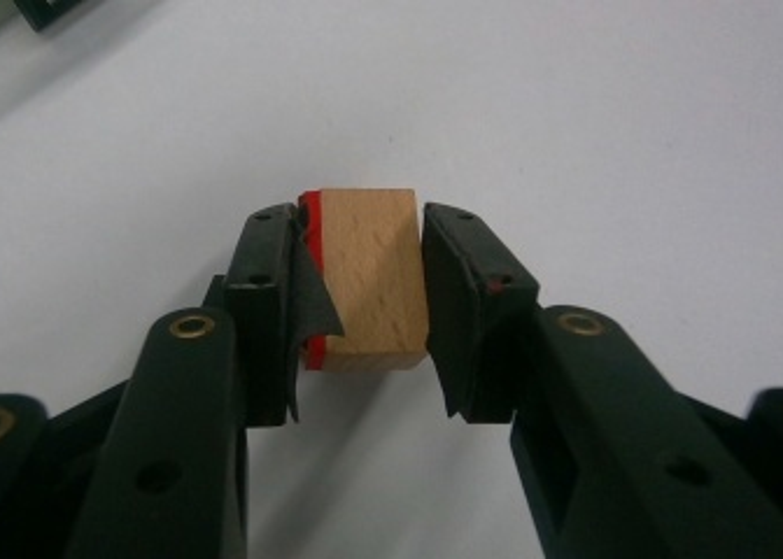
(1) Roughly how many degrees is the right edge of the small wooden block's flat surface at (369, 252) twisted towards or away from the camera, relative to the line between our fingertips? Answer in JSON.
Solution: {"direction": "away", "degrees": 9}
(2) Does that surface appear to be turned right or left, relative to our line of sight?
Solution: Right.
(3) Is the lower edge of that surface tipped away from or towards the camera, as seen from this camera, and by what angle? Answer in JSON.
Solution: {"direction": "towards", "degrees": 15}
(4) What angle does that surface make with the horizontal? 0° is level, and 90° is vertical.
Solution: 7°.
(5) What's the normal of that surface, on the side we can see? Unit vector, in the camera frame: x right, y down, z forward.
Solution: (0.26, -0.19, -0.95)
